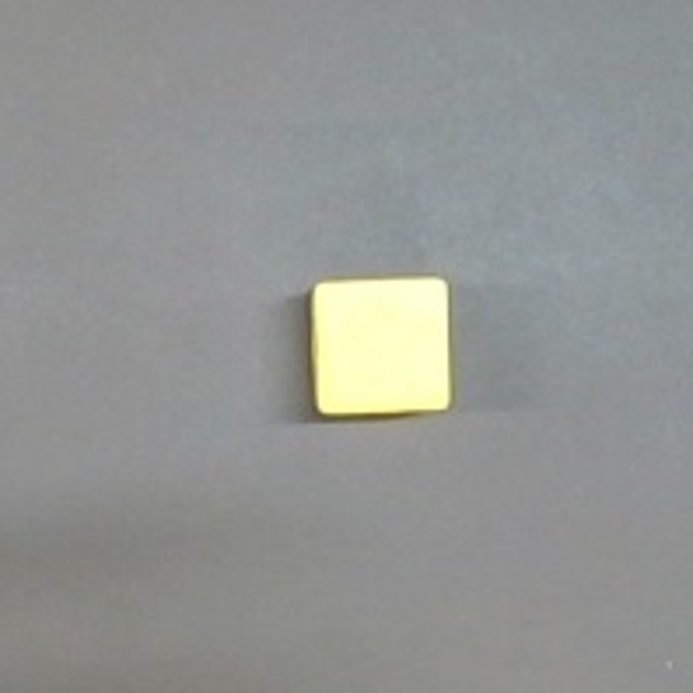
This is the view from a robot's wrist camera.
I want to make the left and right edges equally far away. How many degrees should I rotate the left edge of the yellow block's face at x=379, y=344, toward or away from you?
Turn it away from me by 2°
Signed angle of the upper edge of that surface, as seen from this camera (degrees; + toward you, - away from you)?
-2
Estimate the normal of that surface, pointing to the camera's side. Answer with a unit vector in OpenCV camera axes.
(0.01, -0.03, -1.00)
